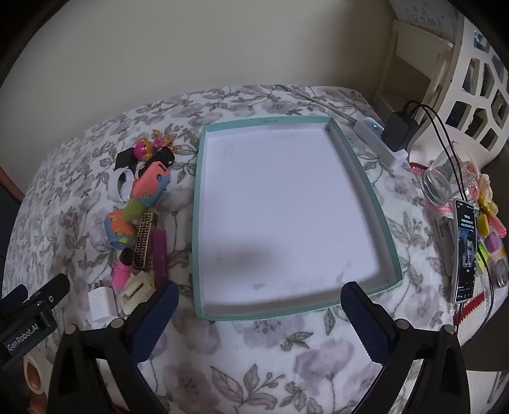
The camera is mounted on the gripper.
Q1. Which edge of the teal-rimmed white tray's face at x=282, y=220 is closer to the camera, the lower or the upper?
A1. The lower edge

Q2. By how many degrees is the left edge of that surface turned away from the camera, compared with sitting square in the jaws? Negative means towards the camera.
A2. 3

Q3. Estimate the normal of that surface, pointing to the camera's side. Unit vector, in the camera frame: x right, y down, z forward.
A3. [-0.06, -0.51, -0.86]

